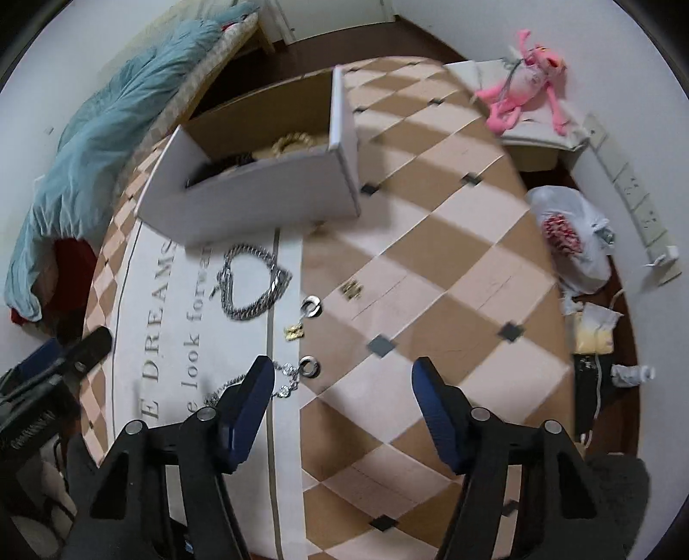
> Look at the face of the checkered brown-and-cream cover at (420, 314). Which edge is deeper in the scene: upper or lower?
upper
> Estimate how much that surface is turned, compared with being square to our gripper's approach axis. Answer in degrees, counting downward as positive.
-33
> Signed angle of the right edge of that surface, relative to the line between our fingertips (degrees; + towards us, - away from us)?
14
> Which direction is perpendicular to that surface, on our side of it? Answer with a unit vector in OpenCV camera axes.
[-0.24, -0.35, -0.91]
